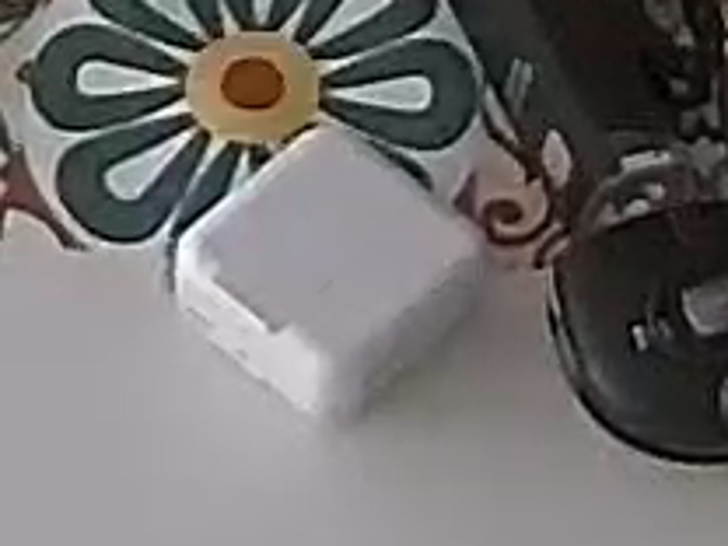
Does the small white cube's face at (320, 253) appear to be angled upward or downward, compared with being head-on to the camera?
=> up
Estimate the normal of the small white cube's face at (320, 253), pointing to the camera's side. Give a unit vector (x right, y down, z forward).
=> (0.05, -0.41, -0.91)
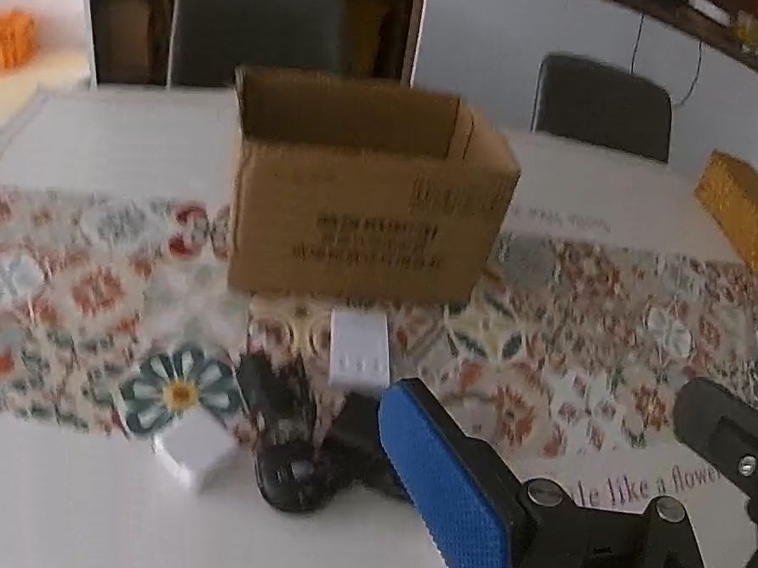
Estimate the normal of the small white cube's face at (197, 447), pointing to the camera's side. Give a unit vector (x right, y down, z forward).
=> (0.28, -0.67, -0.68)
